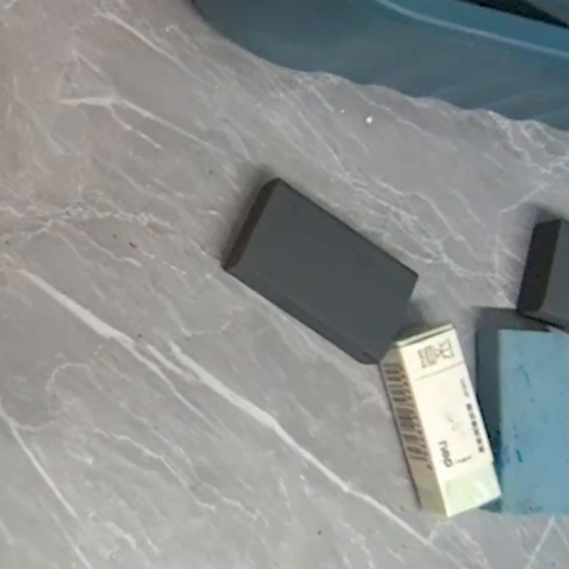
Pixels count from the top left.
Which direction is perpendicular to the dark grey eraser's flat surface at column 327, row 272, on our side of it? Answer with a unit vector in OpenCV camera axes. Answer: x=0.45, y=-0.10, z=-0.89
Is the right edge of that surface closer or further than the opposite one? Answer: Further
